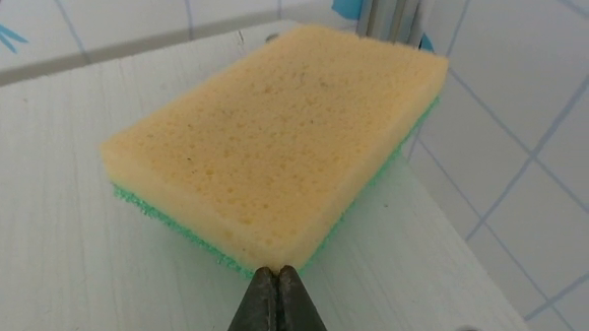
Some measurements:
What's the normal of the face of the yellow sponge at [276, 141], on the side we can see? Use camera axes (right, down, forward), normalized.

(0.02, -0.69, -0.72)

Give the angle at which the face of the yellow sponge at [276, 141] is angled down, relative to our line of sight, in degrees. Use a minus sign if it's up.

-47

